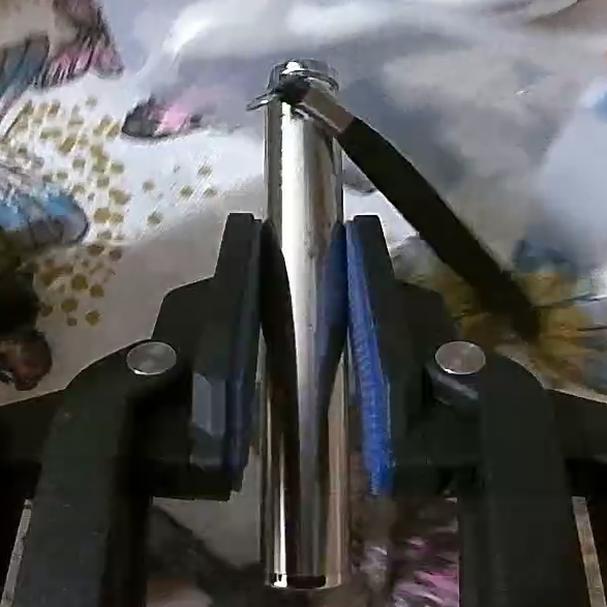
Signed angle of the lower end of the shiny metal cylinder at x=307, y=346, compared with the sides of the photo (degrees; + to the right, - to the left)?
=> 1
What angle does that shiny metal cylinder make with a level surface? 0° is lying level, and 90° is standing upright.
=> 11 degrees
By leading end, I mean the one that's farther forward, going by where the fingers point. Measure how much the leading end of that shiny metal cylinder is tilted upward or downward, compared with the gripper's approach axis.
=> 45 degrees up
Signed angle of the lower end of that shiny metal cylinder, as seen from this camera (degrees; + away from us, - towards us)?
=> -8
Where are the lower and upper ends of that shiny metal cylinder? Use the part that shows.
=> x=311, y=589 and x=302, y=98
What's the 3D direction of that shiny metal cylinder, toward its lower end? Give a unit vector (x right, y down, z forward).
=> [0.02, 0.98, -0.18]
